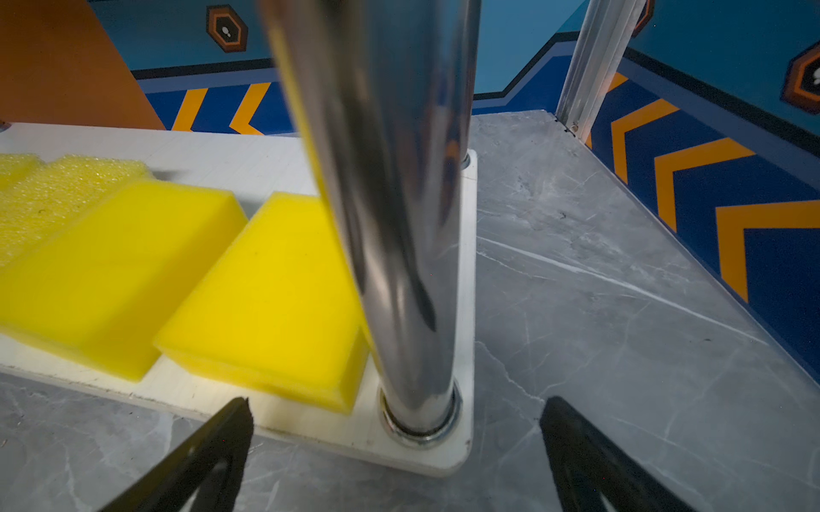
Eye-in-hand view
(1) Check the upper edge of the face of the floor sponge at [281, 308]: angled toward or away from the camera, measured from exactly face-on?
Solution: away
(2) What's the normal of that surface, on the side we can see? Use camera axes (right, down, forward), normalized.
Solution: [0.00, -0.64, -0.77]
